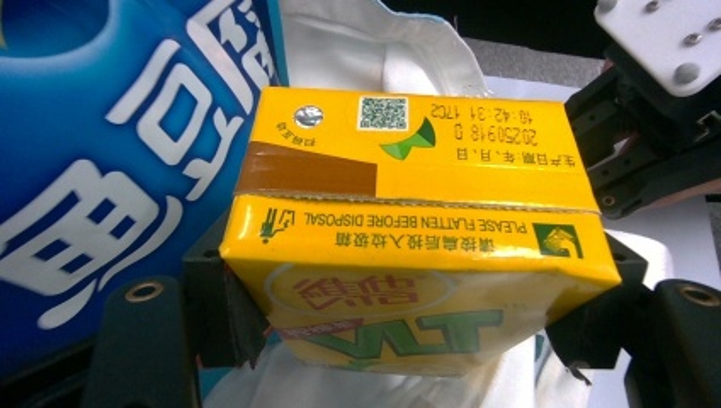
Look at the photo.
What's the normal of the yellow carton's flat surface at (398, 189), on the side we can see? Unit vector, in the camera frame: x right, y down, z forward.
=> x=0.01, y=-0.49, z=-0.87
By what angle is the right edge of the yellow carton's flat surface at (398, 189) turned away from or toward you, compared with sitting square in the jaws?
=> 0°
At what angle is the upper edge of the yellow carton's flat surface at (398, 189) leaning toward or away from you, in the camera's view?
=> 32° away
